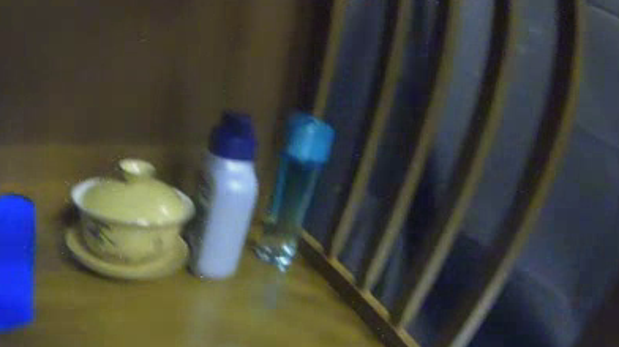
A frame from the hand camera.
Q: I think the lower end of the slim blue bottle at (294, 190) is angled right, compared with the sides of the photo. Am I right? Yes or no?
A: no
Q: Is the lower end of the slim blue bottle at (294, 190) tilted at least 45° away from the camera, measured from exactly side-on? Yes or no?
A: no
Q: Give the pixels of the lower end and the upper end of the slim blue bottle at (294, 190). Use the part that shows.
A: (269, 265) and (315, 116)
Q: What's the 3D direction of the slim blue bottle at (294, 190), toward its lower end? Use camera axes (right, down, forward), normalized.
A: [-0.28, 0.91, 0.31]
